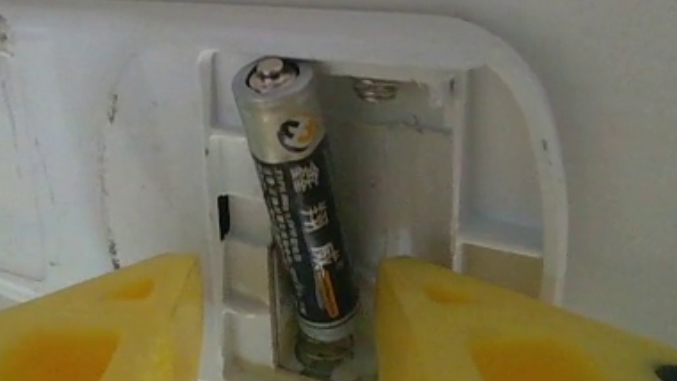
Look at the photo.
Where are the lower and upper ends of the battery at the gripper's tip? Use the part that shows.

336,341 and 267,57

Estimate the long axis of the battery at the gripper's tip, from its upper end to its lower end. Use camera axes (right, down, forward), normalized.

x=0.19, y=0.85, z=0.48

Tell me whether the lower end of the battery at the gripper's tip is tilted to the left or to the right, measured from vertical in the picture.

right

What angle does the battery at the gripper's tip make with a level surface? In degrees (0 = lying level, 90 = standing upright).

8 degrees

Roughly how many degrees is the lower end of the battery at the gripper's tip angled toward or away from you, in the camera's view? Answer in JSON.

{"direction": "away", "degrees": 30}

